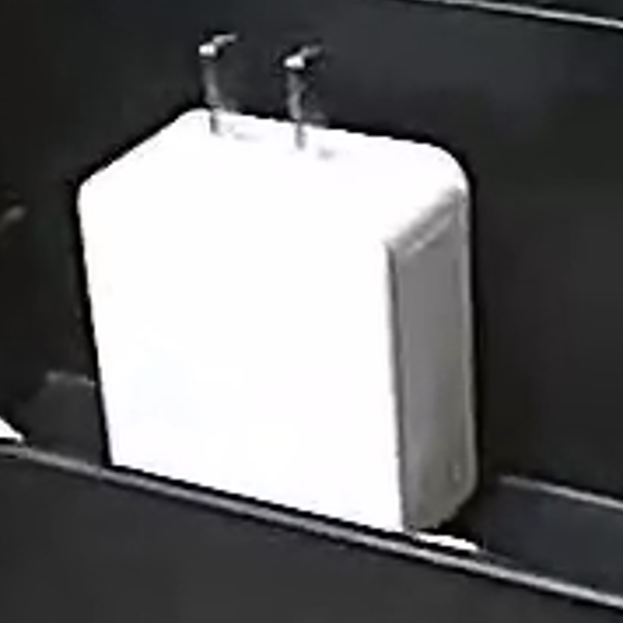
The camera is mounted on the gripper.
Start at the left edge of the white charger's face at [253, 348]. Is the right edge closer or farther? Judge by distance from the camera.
closer

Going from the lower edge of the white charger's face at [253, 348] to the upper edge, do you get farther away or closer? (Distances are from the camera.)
closer

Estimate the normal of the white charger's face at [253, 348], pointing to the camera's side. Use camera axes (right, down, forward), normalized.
x=-0.48, y=0.37, z=-0.80

